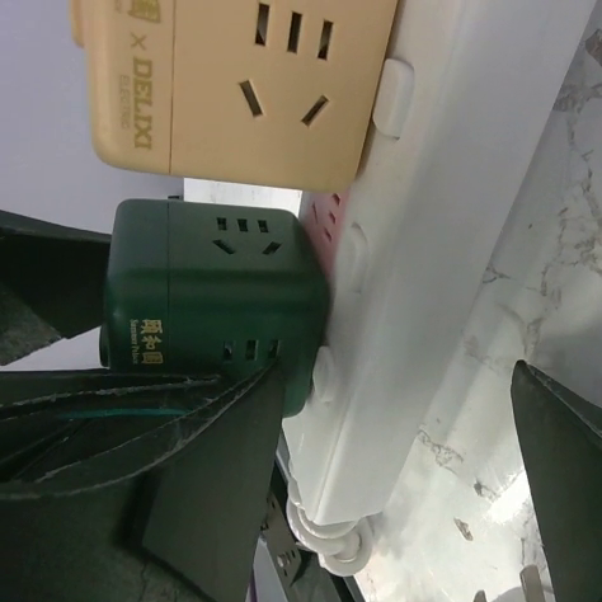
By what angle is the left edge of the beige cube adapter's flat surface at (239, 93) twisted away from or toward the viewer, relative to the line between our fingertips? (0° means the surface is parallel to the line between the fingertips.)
Toward by 15°.
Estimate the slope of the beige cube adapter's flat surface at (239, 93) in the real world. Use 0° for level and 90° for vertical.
72°.
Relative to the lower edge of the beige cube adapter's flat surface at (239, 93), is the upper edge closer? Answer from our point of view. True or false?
True.
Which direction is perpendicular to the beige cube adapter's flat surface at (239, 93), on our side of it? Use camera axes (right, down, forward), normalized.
x=0.11, y=0.57, z=-0.82
